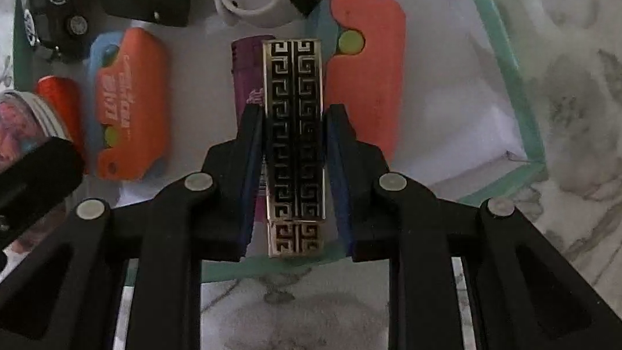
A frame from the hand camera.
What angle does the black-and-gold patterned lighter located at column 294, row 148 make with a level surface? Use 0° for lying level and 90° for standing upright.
7°
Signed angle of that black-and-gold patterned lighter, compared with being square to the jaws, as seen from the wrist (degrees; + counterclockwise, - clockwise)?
0
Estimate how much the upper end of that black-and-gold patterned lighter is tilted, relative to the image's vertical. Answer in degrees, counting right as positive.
0
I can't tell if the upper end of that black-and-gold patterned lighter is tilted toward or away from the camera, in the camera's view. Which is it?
toward
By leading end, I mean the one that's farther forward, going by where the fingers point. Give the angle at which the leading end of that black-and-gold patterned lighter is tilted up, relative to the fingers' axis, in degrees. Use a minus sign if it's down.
64
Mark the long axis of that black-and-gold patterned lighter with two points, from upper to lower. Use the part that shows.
column 294, row 38 and column 293, row 257
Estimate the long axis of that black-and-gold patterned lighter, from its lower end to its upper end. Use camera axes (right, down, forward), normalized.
x=0.00, y=-0.97, z=-0.23
